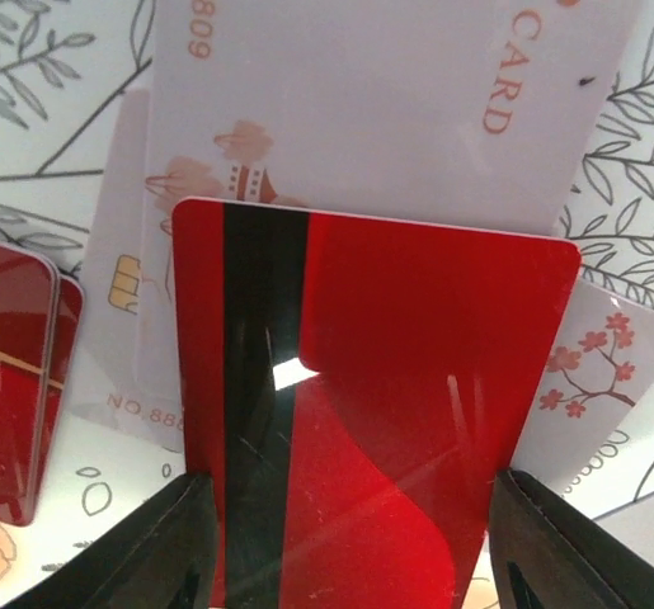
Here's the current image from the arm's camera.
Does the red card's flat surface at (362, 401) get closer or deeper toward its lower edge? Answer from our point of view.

deeper

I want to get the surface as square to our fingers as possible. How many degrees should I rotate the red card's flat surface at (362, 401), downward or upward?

turn it 2 degrees upward

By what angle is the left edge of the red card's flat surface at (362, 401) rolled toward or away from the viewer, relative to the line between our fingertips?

1 degree toward the viewer

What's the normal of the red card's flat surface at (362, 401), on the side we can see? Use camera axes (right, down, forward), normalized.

[-0.04, 0.45, -0.89]

